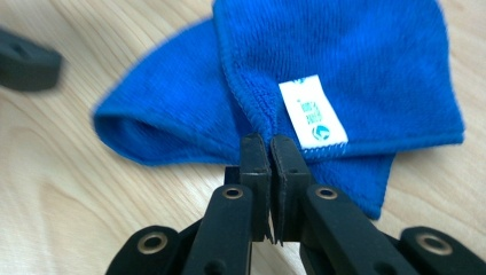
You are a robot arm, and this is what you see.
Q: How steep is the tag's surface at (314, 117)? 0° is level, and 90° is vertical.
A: 2°
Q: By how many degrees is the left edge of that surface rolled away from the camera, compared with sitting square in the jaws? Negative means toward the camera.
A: 0
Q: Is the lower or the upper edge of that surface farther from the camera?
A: upper
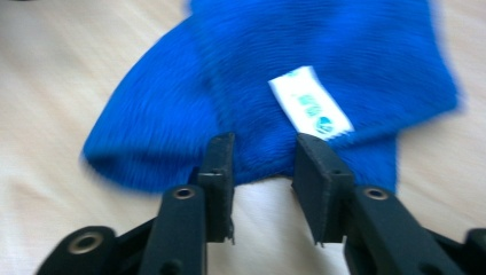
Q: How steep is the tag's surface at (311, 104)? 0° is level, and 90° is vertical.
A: 10°
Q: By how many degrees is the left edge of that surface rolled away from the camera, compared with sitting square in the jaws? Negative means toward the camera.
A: -3
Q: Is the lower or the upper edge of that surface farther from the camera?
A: upper
